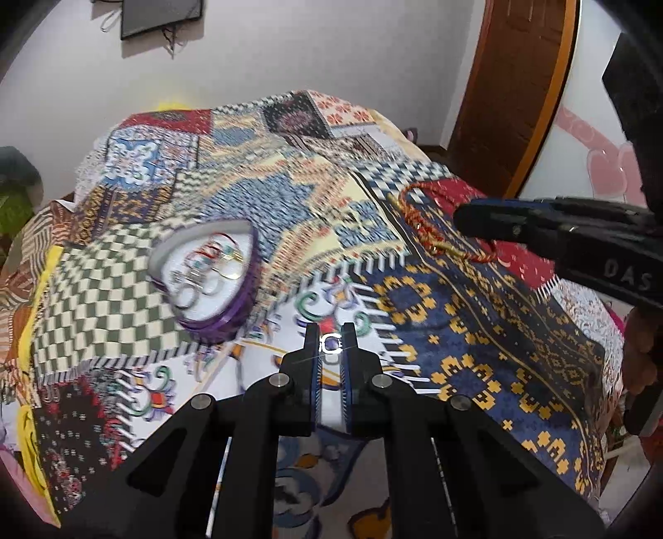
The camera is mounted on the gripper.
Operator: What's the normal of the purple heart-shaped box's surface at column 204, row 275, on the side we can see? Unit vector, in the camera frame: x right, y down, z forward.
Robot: [0.00, -0.57, -0.82]
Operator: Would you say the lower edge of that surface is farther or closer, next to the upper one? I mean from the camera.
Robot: Closer
